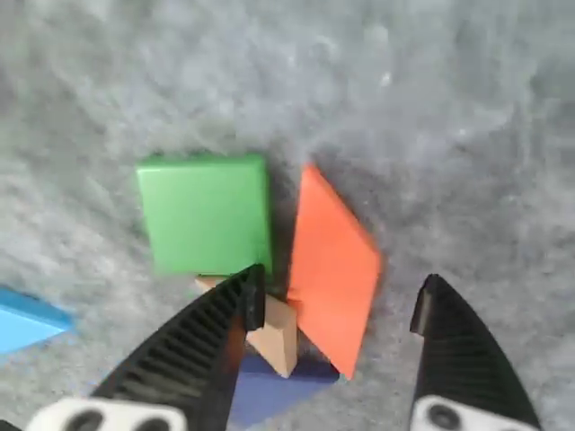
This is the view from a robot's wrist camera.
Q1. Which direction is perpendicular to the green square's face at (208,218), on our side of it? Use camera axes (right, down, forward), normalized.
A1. x=-0.07, y=0.48, z=-0.87

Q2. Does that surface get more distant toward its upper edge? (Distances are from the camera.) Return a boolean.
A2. false

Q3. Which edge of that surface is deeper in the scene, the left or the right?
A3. the left edge

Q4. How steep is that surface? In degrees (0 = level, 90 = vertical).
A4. 1°

